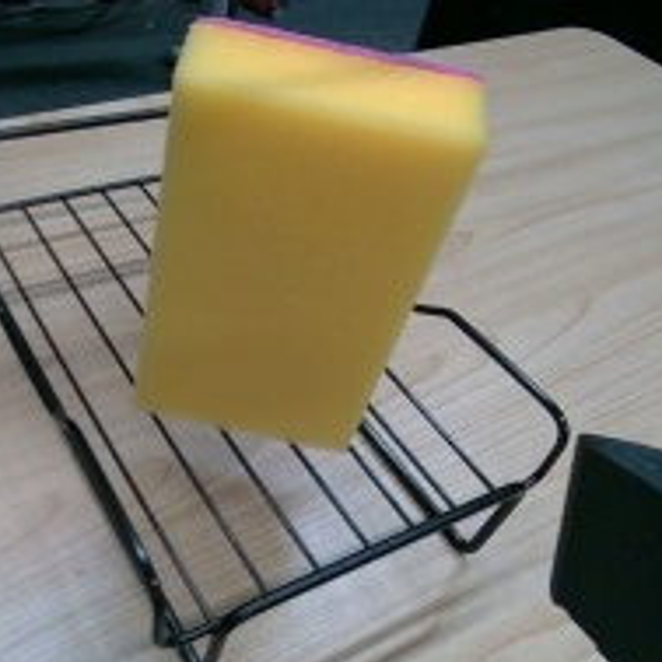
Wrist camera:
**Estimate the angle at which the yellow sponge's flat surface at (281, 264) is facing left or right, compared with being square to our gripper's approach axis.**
left by 11 degrees

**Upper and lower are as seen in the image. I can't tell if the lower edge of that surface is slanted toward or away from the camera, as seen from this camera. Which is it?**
away from the camera

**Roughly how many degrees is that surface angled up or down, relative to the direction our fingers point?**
down by 31 degrees

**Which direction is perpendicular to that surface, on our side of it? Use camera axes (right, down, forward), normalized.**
(-0.01, 0.65, -0.76)

